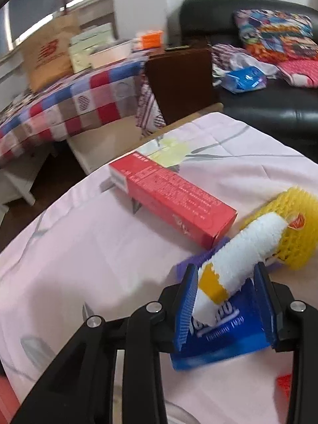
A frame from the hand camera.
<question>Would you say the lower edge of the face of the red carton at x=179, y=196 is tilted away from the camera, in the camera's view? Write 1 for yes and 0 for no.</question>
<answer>0</answer>
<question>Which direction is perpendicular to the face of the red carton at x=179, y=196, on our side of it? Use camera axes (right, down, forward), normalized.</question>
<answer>(-0.01, -0.68, -0.74)</answer>
